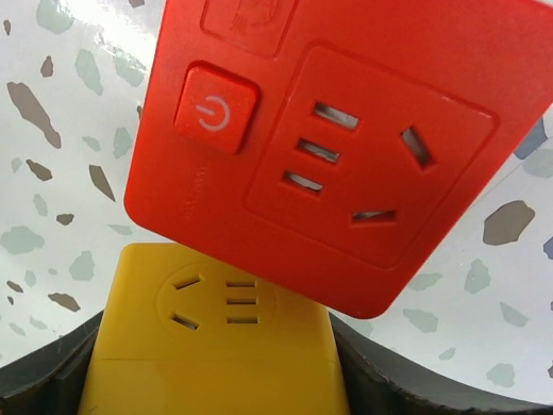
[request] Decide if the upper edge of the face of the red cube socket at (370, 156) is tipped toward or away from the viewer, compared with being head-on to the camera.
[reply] toward
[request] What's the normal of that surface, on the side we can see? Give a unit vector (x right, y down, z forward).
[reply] (-0.12, 0.42, -0.90)
